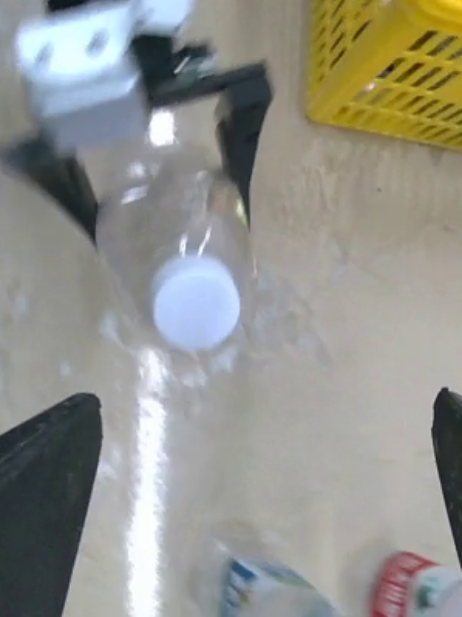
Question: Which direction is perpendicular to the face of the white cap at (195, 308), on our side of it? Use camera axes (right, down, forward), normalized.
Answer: (0.24, 0.42, -0.88)

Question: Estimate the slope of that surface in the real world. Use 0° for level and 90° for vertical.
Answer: 31°.

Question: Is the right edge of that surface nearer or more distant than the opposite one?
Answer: More distant.

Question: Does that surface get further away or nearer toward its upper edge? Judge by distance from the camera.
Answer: Nearer.

